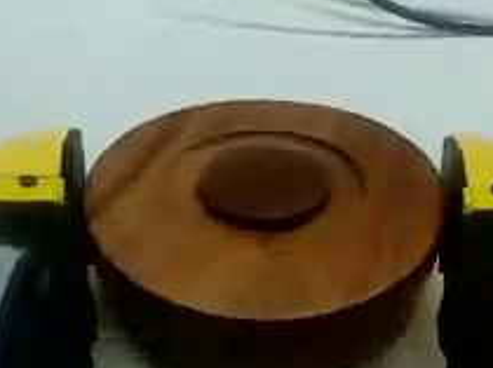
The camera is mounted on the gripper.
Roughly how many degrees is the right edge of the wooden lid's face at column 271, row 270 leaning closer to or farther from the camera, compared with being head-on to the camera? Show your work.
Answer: Normal (right, down, forward): (-0.02, -0.70, -0.71)
Result: 0°
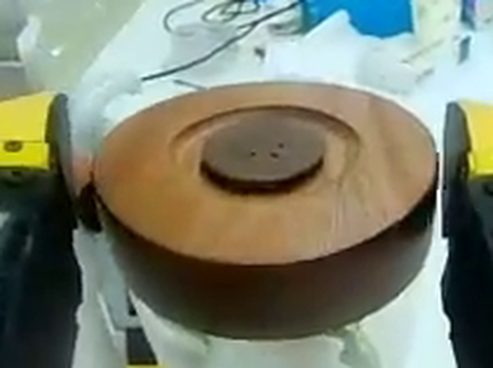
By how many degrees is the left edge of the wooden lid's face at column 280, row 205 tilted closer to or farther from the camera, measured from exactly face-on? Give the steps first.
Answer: Normal (right, down, forward): (-0.09, -0.71, -0.70)
Result: 5° farther
